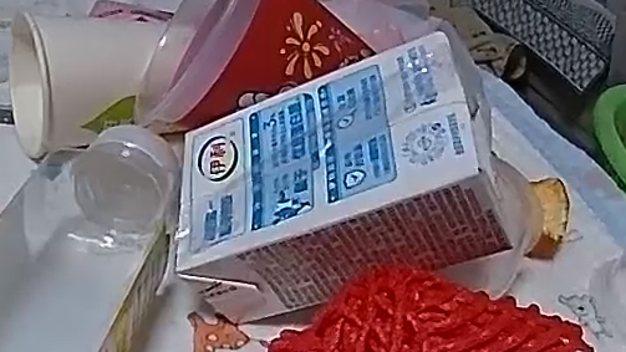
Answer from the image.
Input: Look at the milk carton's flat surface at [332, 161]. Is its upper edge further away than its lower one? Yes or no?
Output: yes
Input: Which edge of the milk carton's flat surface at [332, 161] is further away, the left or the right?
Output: left
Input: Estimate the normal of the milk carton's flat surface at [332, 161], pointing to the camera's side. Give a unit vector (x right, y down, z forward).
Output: x=-0.46, y=-0.58, z=-0.67
